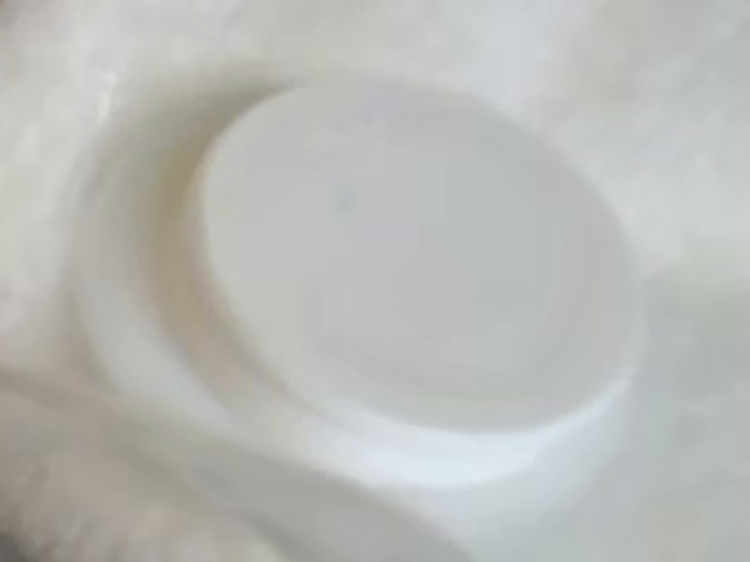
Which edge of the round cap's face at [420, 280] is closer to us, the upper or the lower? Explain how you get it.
Normal (right, down, forward): [0.48, -0.54, -0.69]
Result: lower
